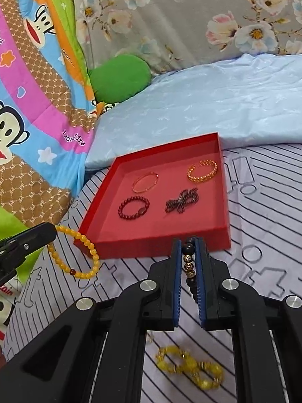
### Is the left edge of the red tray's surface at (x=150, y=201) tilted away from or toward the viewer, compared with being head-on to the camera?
away

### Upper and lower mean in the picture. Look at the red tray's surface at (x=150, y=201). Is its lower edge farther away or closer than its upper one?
closer

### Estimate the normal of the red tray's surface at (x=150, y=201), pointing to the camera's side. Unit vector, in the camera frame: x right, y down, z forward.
(-0.40, -0.67, -0.62)

